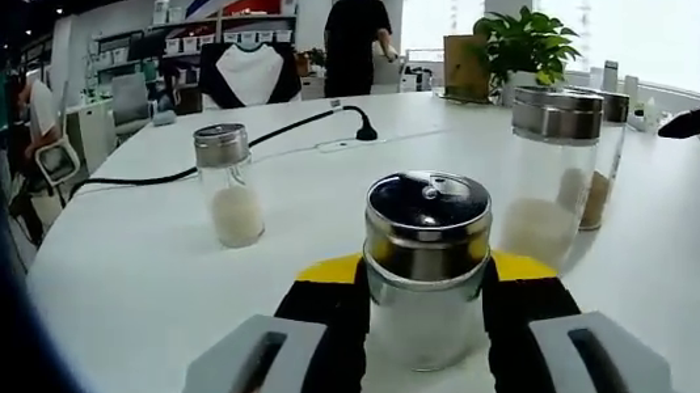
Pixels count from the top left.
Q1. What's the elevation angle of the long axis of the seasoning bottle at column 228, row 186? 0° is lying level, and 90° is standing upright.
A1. 87 degrees

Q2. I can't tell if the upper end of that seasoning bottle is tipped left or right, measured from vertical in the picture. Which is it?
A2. left

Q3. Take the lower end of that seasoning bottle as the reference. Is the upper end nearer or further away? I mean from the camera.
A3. nearer

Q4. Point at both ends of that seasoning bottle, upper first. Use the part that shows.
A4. column 214, row 125 and column 247, row 245

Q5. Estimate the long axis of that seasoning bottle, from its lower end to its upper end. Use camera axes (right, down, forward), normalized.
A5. (-0.11, -0.88, -0.47)

